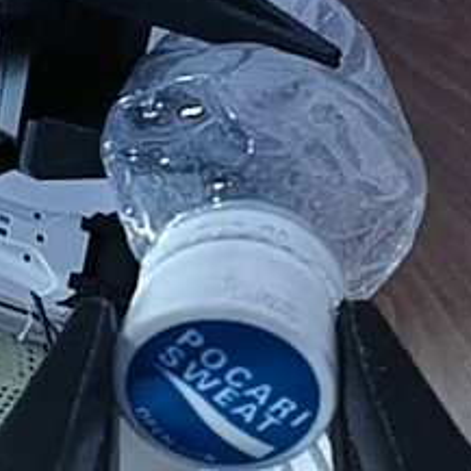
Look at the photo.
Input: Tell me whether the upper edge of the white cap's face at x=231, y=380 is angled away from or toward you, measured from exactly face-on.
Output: Toward
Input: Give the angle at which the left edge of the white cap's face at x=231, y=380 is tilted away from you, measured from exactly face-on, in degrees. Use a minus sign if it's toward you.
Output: 7
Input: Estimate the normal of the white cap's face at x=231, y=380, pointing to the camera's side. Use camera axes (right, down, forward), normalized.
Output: [-0.10, 0.39, -0.92]
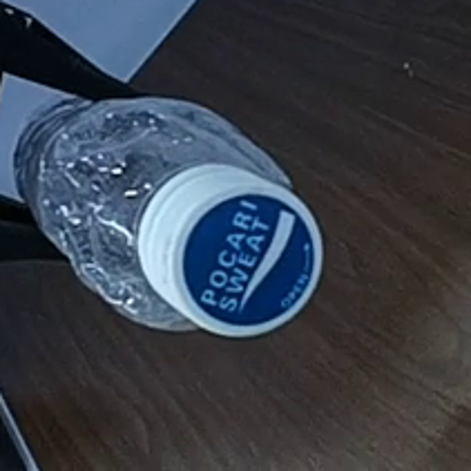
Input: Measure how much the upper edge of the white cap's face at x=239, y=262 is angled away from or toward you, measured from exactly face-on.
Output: 16° toward
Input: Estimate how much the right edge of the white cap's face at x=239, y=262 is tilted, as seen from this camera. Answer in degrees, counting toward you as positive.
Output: -17
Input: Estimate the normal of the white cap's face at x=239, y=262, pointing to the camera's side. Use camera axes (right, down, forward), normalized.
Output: [0.28, 0.23, -0.93]
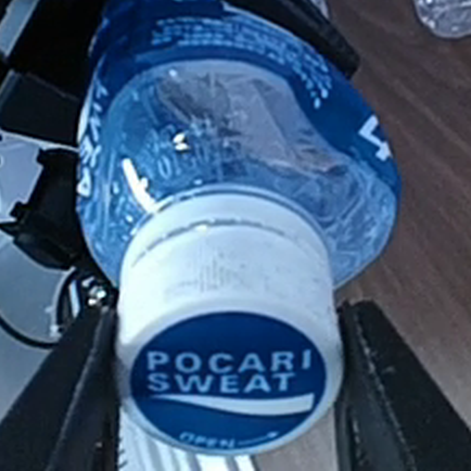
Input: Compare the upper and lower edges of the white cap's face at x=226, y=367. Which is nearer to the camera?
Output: Upper
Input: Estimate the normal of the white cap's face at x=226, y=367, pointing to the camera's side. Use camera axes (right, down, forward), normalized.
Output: [0.02, 0.53, -0.85]
